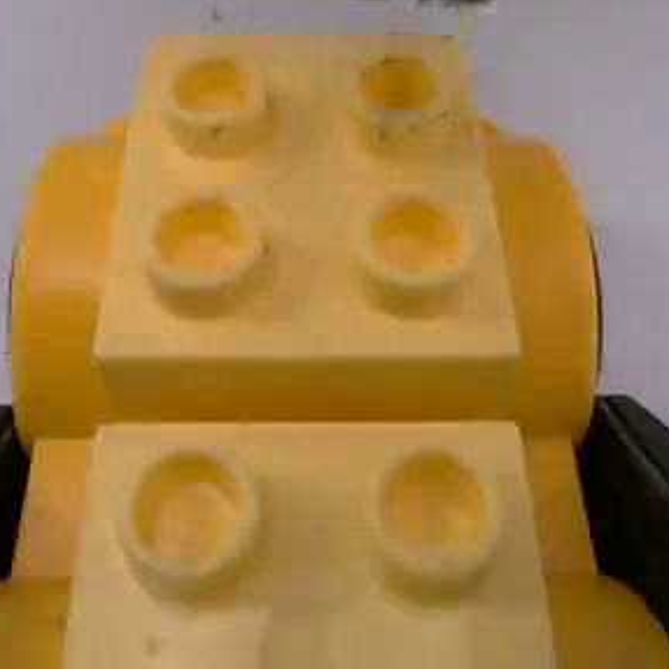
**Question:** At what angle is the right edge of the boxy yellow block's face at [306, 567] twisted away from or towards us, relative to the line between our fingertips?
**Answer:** 1 degree away

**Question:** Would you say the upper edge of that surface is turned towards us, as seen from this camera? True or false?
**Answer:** False

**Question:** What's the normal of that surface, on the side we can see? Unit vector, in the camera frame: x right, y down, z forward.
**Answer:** (0.01, -0.48, -0.87)

